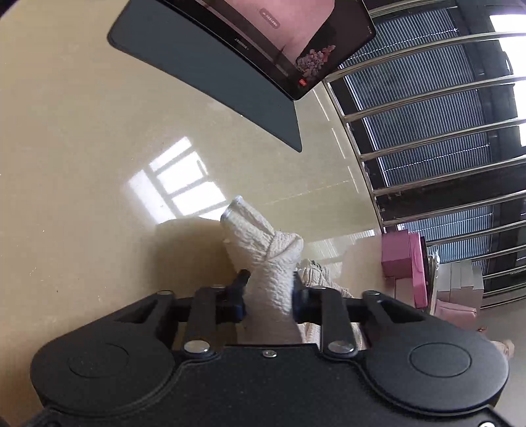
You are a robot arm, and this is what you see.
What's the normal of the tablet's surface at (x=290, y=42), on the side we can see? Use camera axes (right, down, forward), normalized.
x=0.40, y=0.83, z=-0.39
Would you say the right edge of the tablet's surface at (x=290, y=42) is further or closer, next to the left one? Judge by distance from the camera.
Further.
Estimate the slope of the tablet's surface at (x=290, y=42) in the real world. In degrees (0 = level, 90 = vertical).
67°.
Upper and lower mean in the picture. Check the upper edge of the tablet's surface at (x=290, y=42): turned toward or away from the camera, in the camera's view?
Toward.
